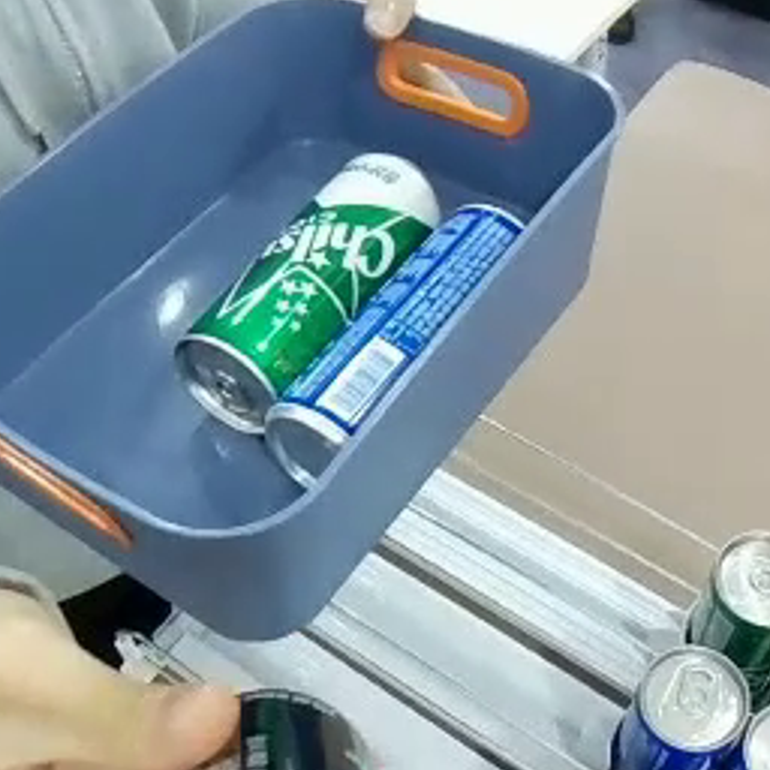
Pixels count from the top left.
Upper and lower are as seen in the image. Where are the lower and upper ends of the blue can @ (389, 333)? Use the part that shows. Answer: (276, 463) and (501, 204)
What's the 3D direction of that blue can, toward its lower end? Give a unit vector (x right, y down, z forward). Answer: (-0.55, 0.65, -0.53)
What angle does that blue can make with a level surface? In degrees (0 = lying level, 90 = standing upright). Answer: 2 degrees.
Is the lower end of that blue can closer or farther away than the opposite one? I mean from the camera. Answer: Closer.
